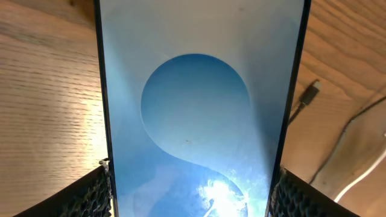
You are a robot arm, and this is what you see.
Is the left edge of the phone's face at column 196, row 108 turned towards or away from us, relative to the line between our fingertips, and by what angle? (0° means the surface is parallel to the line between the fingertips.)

Towards by 1°

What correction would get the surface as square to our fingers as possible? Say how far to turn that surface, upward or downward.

Turn it down by 7°

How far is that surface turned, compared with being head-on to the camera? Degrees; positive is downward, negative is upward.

20

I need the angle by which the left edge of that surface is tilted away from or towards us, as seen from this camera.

Towards by 2°

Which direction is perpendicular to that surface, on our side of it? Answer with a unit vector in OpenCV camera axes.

(0.02, 0.33, -0.94)

